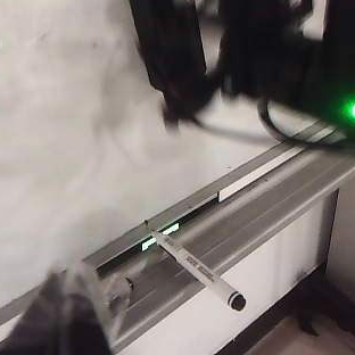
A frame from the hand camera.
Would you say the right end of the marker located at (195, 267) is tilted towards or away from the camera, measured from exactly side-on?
Towards the camera.
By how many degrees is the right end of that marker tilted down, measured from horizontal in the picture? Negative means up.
39
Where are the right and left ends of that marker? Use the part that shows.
(244, 307) and (150, 230)
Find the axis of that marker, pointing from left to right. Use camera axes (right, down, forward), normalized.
(0.66, 0.42, -0.62)
